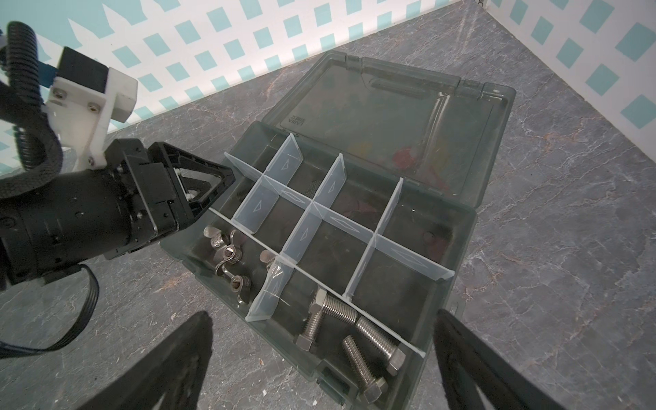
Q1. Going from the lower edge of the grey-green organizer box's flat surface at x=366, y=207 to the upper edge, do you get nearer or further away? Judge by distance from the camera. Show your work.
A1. Normal (right, down, forward): (-0.17, -0.41, -0.90)
Result: Further away

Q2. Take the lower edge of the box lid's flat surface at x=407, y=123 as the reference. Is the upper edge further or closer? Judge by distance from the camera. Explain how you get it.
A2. Normal (right, down, forward): (-0.18, -0.39, -0.90)
Result: Further

